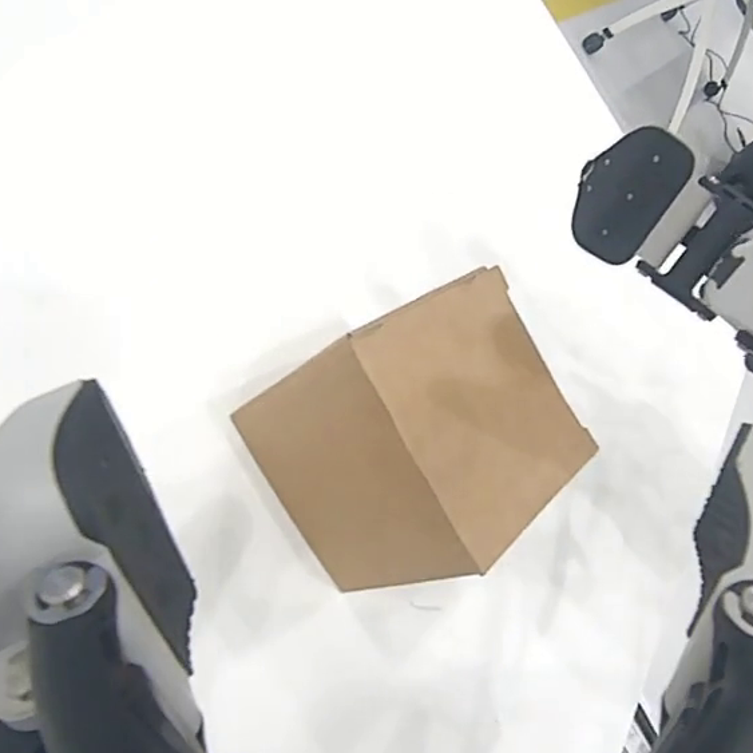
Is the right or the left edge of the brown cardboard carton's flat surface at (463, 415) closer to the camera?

left

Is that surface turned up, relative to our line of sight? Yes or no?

yes

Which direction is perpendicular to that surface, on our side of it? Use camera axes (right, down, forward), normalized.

x=0.54, y=-0.29, z=-0.79

